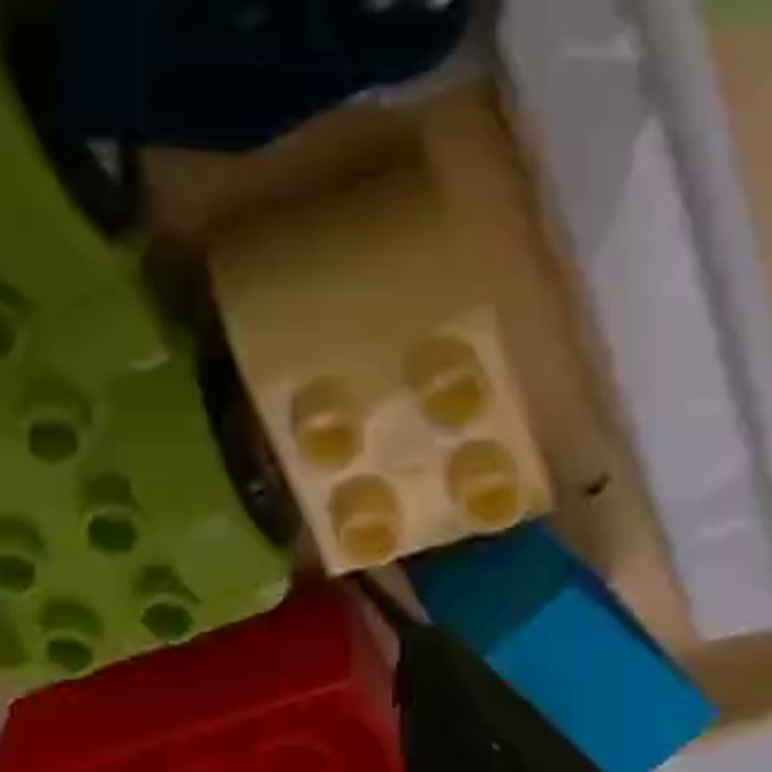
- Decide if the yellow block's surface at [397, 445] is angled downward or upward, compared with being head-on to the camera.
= Downward
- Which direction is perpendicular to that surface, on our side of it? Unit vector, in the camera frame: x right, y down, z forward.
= (0.12, 0.35, -0.93)
